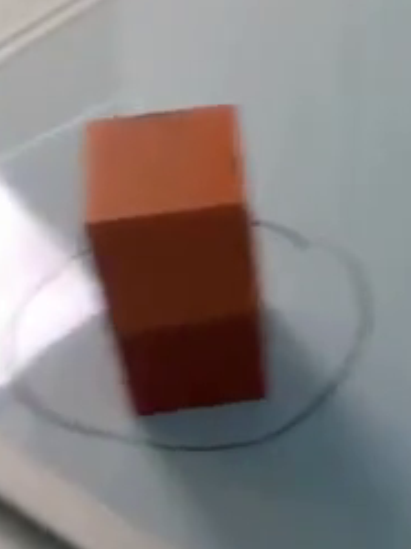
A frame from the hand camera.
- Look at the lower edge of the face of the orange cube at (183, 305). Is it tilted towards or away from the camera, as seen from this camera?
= Away.
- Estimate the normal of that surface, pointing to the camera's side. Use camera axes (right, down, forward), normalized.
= x=0.09, y=0.72, z=-0.69
